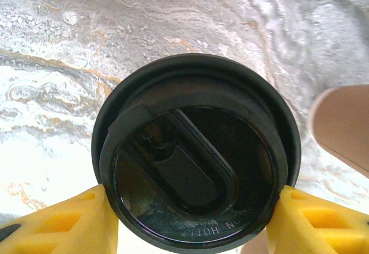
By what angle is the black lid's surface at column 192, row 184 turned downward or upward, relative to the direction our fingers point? Upward by 6 degrees.
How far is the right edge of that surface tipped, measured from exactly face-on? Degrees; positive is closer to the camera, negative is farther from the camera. 0
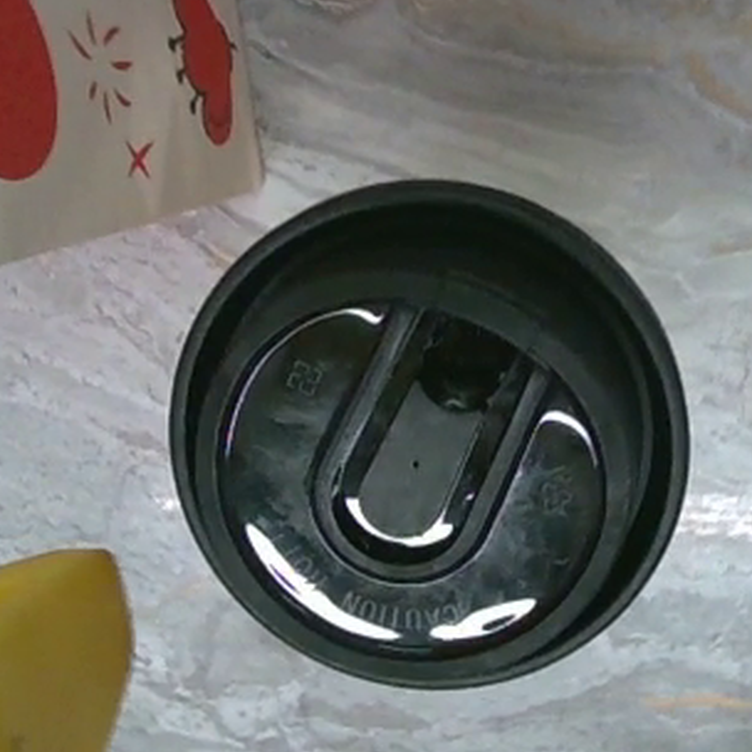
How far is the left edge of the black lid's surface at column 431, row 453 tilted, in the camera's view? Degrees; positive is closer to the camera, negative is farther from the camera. -10
